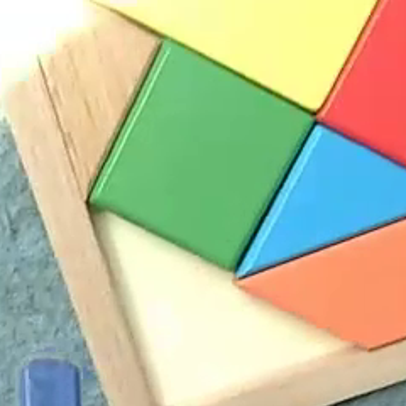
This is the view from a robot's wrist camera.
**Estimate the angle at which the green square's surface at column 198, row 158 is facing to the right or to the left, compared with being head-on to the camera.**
4 degrees right.

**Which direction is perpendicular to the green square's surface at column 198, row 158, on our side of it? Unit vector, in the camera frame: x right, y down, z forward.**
(0.08, 0.05, -1.00)

